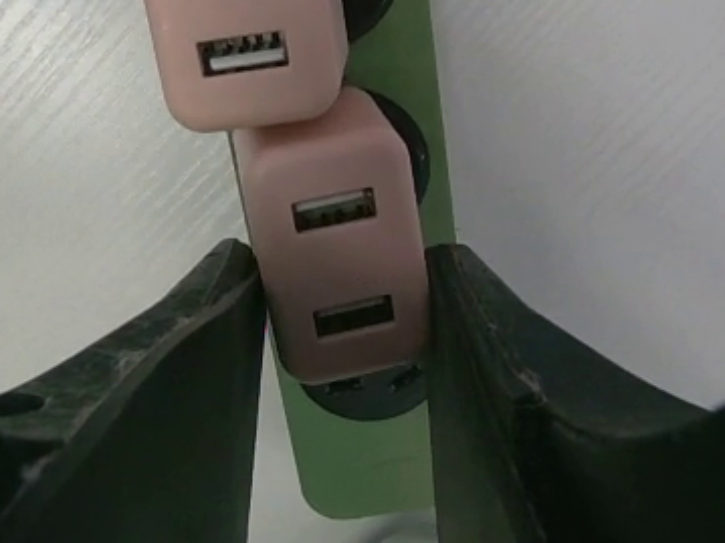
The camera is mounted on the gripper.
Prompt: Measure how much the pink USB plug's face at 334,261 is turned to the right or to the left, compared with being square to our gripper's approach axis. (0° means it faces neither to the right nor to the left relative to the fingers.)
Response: 6 degrees right

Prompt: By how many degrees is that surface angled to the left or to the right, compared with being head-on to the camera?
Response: 3 degrees right

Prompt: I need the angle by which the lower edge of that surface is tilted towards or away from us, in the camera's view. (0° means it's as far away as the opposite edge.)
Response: 25 degrees away

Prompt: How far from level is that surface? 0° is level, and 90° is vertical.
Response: 3 degrees

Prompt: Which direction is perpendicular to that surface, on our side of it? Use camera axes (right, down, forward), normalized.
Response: [0.09, 0.43, -0.90]

